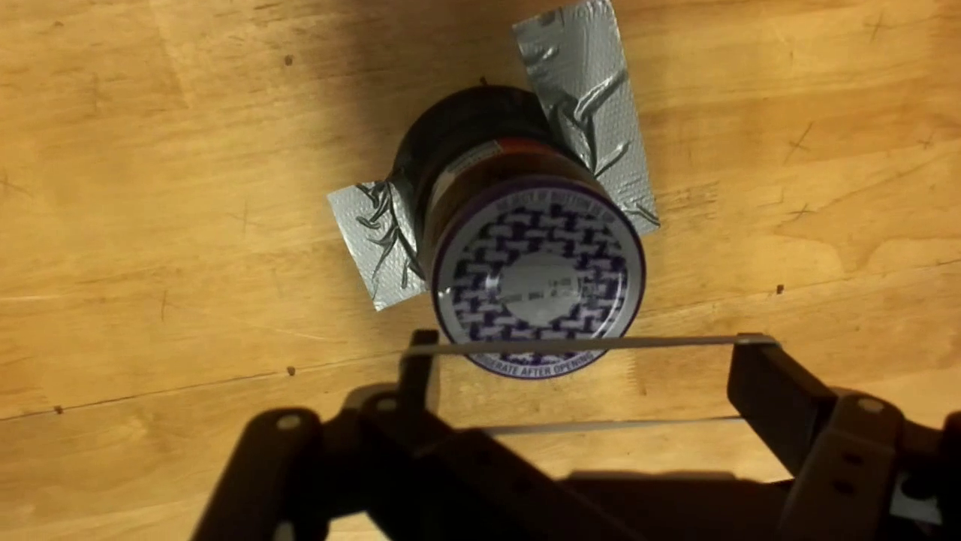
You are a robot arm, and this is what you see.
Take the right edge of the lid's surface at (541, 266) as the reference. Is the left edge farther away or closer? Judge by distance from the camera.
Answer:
closer
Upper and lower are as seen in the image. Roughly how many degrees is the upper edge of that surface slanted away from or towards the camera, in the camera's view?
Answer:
towards by 21 degrees
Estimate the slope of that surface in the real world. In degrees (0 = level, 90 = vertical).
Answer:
2 degrees
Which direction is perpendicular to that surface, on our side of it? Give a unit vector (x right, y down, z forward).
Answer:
[0.08, 0.36, -0.93]
